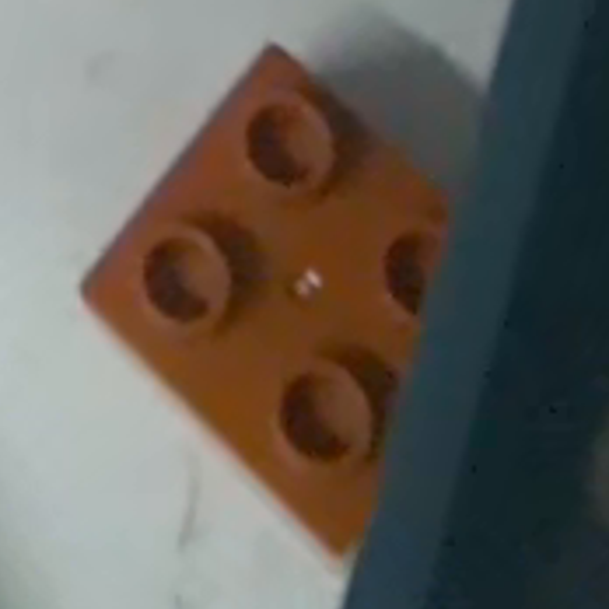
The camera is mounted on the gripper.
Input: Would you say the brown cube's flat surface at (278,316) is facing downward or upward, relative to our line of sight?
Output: upward
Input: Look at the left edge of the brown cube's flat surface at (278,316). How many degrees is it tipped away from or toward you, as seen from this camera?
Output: 0 deg
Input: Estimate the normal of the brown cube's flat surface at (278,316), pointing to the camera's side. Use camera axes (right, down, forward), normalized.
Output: [0.01, -0.14, -0.99]
